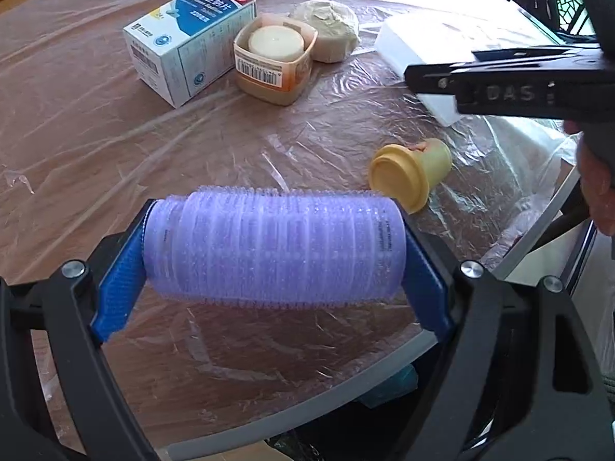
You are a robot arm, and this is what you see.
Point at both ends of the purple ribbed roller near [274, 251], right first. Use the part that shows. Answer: [406, 244] and [143, 243]
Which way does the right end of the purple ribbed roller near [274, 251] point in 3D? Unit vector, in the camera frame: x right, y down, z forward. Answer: x=0.99, y=-0.01, z=0.13
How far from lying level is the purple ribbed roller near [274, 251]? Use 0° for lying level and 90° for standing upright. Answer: 0 degrees
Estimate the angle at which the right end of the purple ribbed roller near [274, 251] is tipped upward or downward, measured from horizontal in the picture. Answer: 0 degrees
